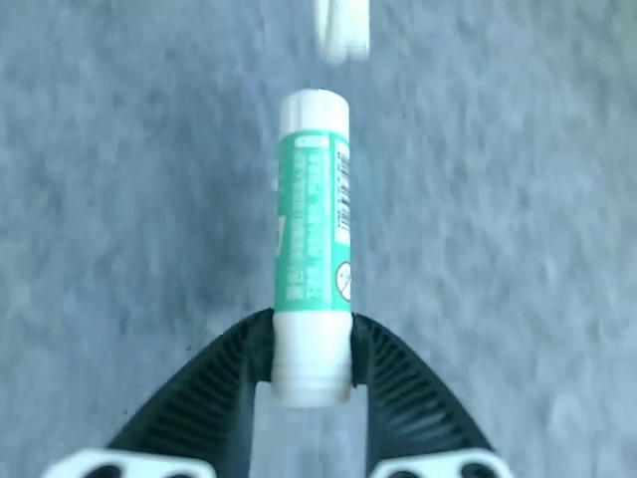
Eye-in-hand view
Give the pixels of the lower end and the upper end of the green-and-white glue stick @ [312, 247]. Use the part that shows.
[313, 406] and [311, 89]

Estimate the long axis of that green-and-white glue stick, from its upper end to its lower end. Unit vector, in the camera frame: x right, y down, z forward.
[0.01, 0.98, -0.20]

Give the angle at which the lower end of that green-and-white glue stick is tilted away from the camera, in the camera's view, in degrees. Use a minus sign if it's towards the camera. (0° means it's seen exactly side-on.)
-12

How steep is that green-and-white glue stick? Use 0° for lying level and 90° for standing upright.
8°

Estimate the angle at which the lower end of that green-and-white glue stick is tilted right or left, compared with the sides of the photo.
0°

